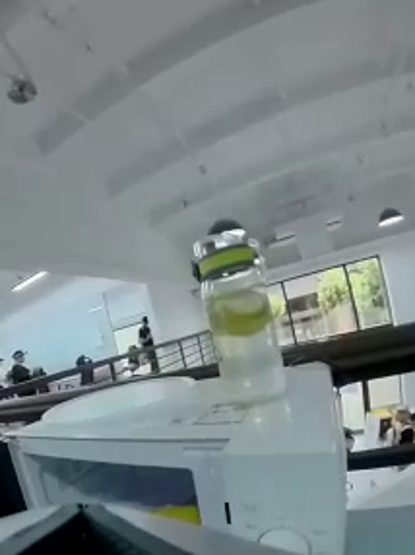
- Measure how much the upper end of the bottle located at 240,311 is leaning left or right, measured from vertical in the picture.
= Left by 12°
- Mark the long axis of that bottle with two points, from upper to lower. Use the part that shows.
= 218,223 and 255,401
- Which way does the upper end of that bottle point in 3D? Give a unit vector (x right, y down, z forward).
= [-0.23, -0.97, 0.10]
